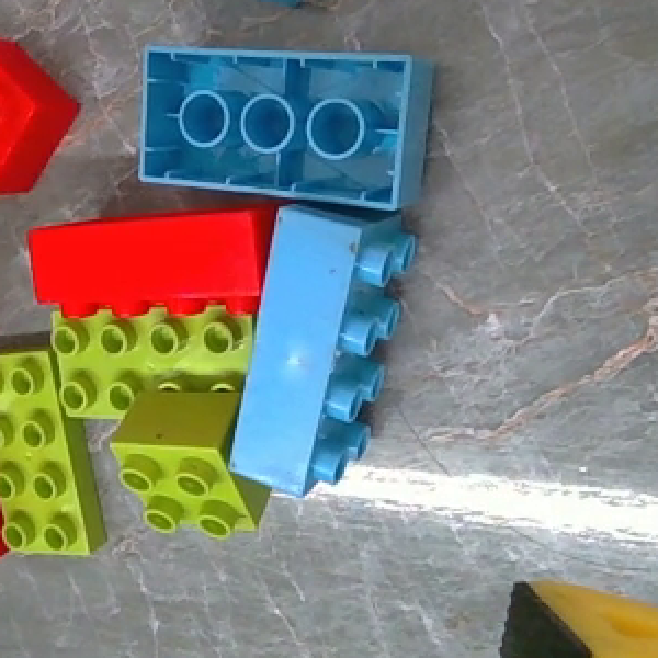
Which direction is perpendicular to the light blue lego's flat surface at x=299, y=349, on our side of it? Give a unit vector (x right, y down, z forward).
(-0.34, 0.21, -0.92)
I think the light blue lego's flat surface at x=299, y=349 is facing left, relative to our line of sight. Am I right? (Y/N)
Y
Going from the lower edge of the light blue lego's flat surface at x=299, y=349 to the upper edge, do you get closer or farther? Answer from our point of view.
closer
